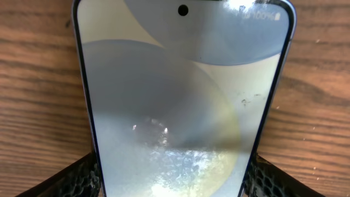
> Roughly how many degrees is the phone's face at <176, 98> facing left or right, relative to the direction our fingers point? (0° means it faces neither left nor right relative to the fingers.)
0 deg
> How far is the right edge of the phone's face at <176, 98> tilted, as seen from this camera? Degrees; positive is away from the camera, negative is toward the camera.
0
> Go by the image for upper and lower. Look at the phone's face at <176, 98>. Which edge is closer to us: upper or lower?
upper
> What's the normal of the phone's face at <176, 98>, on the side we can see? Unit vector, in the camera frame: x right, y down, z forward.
x=-0.01, y=0.42, z=-0.91
